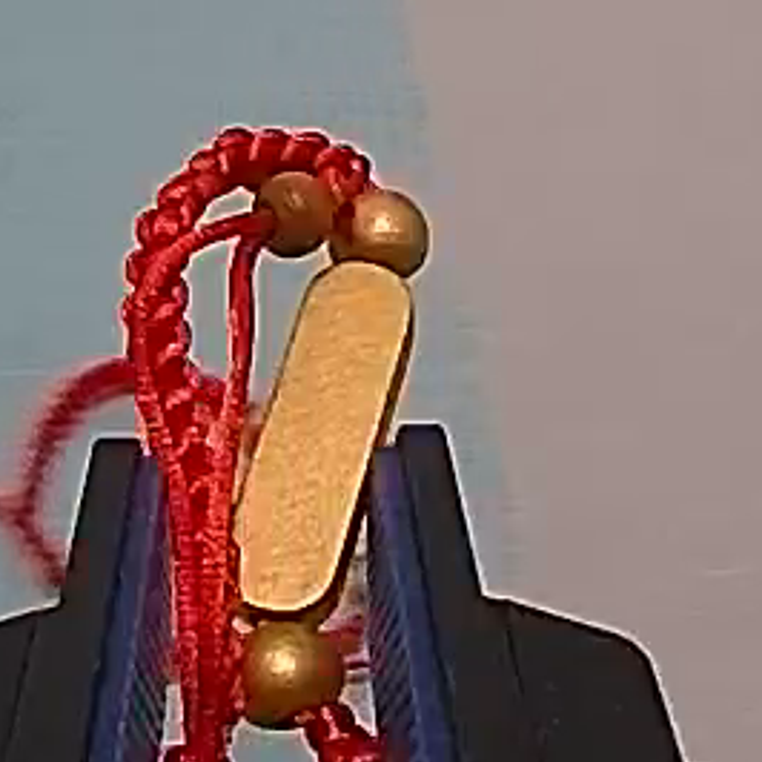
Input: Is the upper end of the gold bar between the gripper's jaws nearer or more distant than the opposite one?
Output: more distant
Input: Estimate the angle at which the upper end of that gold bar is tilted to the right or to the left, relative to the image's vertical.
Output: 15 degrees to the right
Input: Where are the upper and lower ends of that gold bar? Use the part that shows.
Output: (x=368, y=264) and (x=270, y=620)
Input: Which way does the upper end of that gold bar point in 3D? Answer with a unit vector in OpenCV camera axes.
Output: [0.19, -0.79, 0.59]
